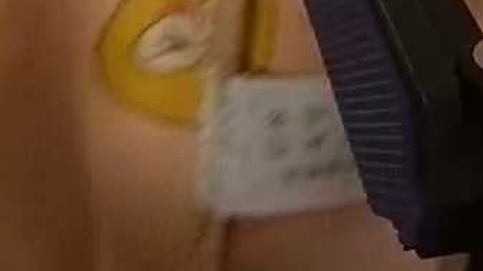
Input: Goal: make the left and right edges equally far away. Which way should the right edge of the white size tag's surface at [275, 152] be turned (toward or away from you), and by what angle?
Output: Turn it 4 degrees away from me
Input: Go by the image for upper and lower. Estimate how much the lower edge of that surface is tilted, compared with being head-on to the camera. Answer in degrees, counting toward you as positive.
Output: 0
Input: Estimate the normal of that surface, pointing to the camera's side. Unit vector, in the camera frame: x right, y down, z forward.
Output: (-0.11, -0.02, -0.99)
